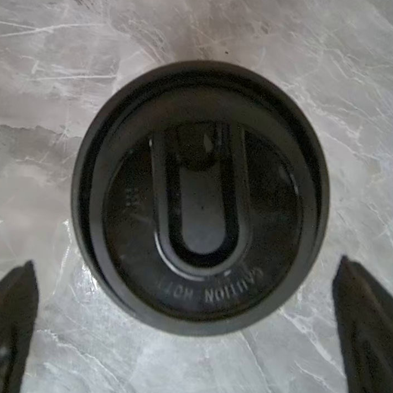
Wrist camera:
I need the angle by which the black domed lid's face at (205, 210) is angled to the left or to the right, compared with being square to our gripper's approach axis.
to the left by 1°
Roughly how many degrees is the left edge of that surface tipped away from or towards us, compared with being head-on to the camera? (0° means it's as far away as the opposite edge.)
towards us by 3°
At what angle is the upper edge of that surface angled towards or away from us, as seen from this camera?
towards us by 22°
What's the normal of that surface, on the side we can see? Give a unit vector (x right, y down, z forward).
(0.04, 0.35, -0.94)
